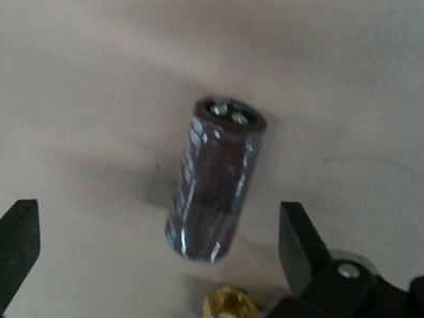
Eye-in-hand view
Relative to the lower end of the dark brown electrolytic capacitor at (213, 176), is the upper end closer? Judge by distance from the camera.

Yes.

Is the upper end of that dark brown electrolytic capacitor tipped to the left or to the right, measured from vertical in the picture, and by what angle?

Right by 14 degrees.

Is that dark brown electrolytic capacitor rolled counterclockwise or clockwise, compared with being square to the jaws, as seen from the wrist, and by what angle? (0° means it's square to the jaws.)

CW by 13 degrees.

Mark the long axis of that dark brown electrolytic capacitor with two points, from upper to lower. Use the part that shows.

(232, 100) and (192, 259)

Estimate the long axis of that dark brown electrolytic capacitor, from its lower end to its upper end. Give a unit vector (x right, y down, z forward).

x=0.22, y=-0.86, z=-0.46

